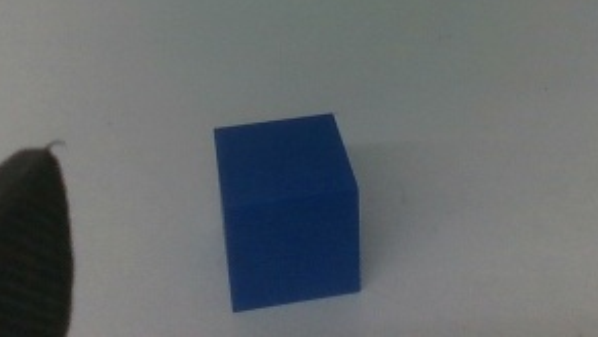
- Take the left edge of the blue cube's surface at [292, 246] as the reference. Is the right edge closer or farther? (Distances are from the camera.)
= Farther.
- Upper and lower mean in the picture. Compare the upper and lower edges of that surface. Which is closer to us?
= Upper.
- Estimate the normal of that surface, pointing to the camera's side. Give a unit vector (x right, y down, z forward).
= x=0.20, y=0.65, z=-0.74
